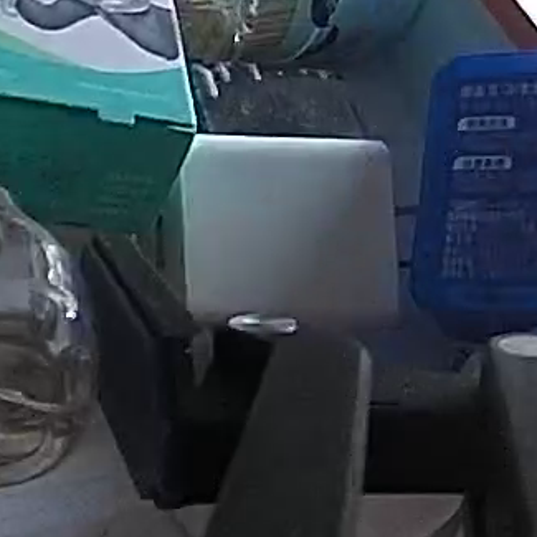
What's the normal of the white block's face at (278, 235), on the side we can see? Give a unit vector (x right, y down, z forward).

[0.36, 0.04, -0.93]

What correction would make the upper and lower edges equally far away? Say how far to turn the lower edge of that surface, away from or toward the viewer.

turn it 1 degree toward the viewer

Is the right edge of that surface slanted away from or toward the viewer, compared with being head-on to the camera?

away from the viewer

